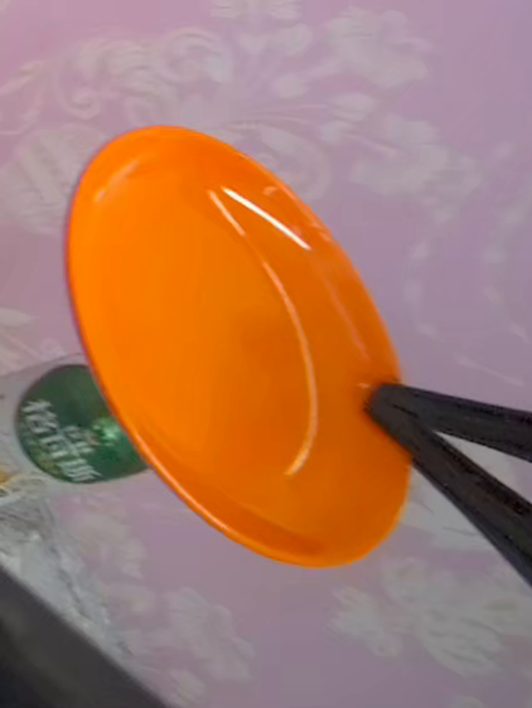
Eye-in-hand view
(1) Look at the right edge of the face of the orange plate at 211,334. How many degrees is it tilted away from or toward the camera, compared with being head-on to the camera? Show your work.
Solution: Normal (right, down, forward): (0.85, -0.14, -0.51)
Result: Away from the camera by 58°.
